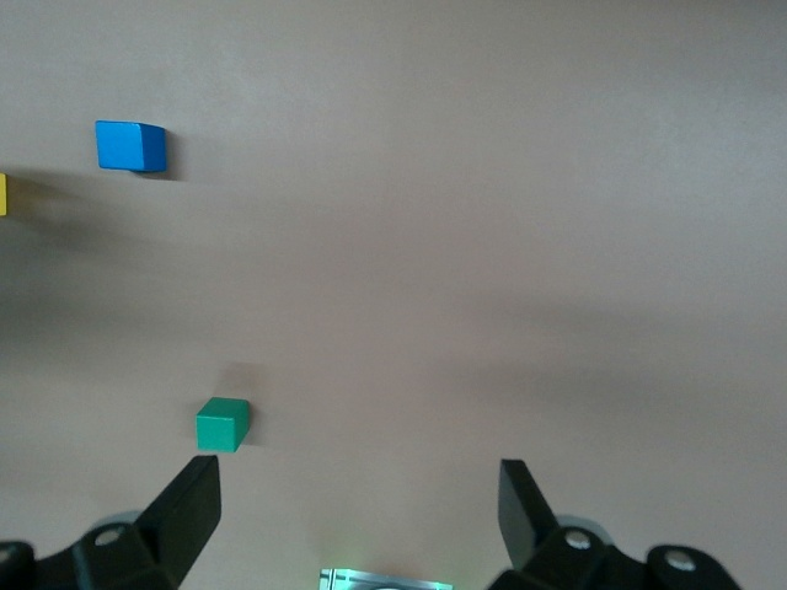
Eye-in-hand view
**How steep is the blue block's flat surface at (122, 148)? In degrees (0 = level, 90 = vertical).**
2 deg

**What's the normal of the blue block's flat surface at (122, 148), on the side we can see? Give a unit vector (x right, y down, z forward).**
(-0.01, 0.23, -0.97)

